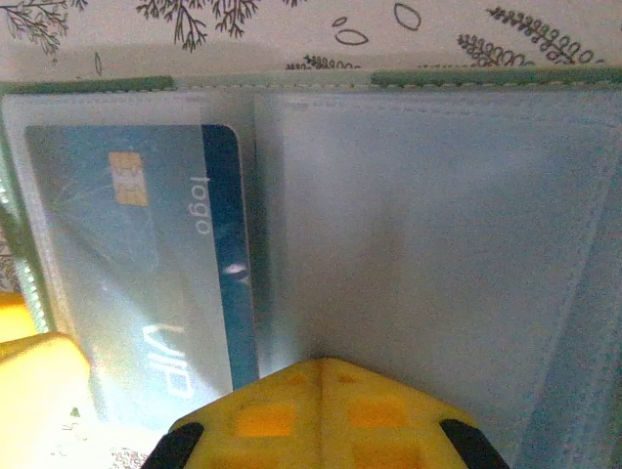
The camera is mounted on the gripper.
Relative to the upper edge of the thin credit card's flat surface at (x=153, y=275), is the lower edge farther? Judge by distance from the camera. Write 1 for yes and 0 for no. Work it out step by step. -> Normal (right, down, forward): [-0.33, 0.34, -0.88]
Result: 1
